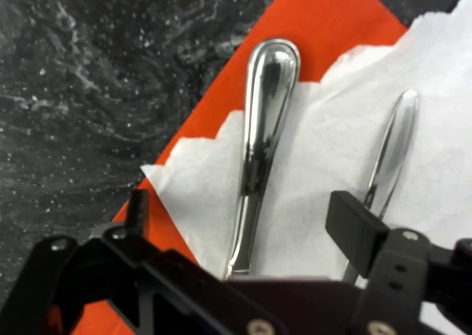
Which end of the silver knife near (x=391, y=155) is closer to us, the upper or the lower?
upper
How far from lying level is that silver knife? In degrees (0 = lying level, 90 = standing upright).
1 degree
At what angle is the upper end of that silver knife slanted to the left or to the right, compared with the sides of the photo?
right by 16 degrees
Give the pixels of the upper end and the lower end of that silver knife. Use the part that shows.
(x=410, y=90) and (x=373, y=216)
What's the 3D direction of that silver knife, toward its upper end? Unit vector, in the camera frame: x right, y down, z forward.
[0.13, -0.95, -0.28]
